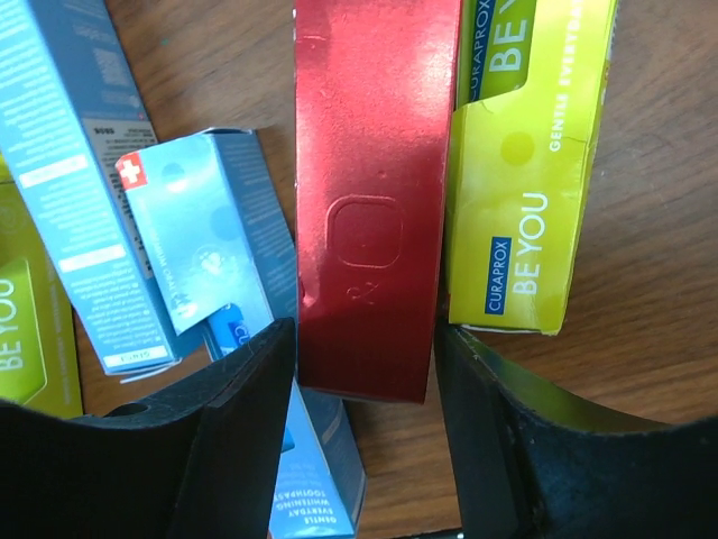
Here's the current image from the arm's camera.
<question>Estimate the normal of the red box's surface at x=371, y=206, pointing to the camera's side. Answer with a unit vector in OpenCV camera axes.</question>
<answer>[-0.17, 0.28, -0.94]</answer>
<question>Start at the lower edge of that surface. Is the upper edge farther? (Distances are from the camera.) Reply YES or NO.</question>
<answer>NO</answer>
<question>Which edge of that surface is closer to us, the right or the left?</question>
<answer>Right</answer>
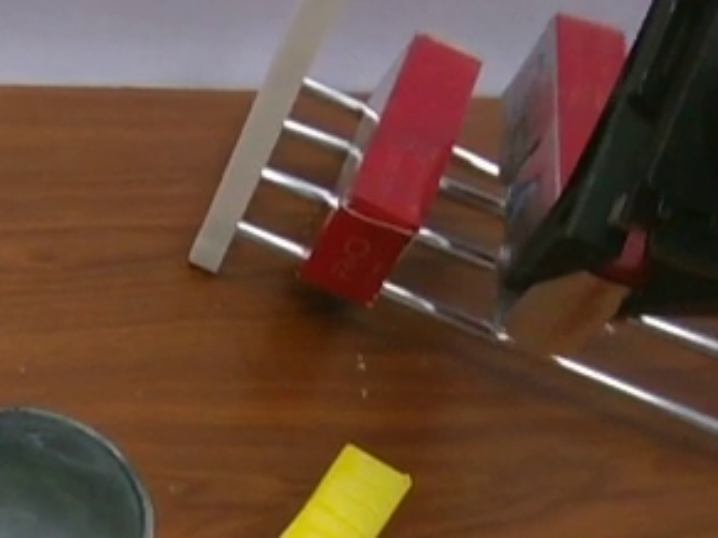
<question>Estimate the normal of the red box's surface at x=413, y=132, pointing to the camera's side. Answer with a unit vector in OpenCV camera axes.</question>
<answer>[0.38, -0.74, -0.55]</answer>
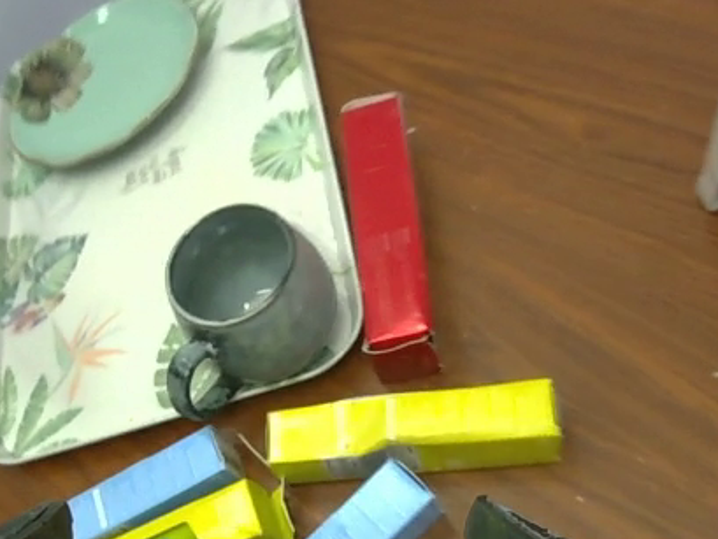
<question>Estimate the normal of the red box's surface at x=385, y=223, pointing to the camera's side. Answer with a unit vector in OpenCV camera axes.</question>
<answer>[-0.27, -0.56, -0.78]</answer>
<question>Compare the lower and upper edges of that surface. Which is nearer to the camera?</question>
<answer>Lower</answer>
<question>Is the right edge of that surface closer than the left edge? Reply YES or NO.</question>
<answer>YES</answer>
